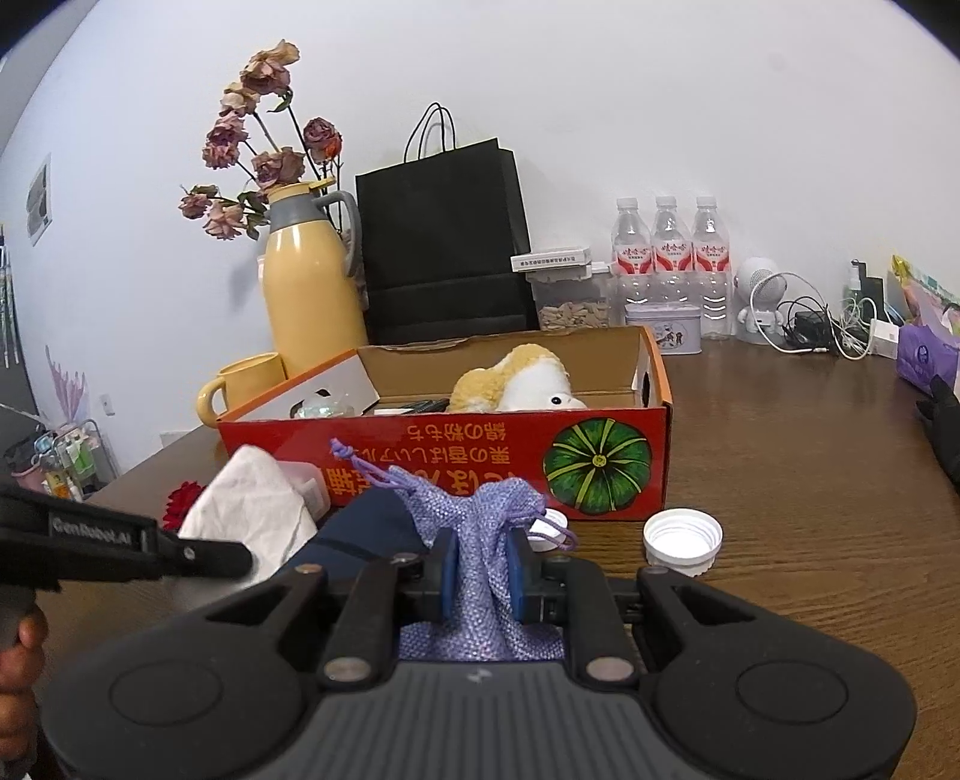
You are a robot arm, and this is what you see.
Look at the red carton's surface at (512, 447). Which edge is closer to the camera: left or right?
Right.
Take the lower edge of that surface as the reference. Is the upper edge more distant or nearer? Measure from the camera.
Nearer.
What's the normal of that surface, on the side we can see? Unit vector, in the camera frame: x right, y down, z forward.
x=-0.28, y=0.35, z=-0.89
